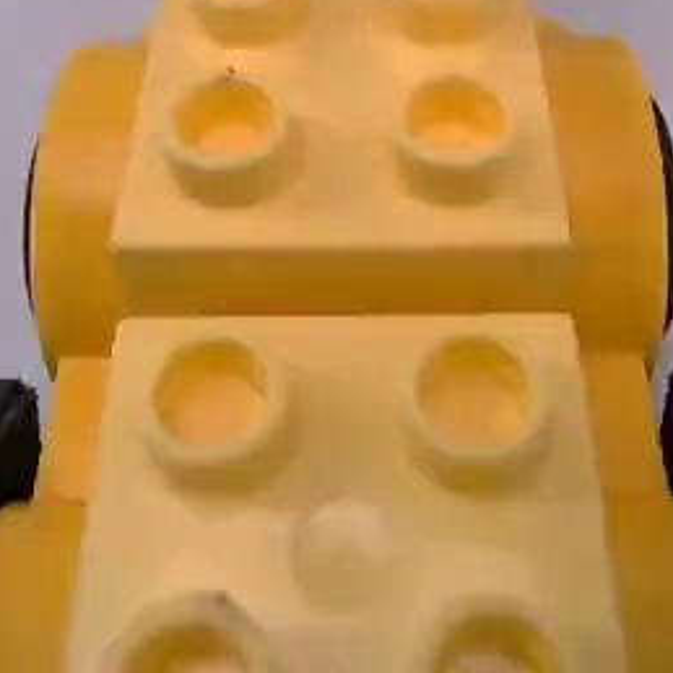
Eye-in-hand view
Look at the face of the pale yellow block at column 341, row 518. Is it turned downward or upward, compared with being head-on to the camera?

up

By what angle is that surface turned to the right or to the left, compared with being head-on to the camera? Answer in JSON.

{"direction": "left", "degrees": 1}

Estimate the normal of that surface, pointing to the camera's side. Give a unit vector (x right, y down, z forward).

x=-0.02, y=-0.44, z=-0.90

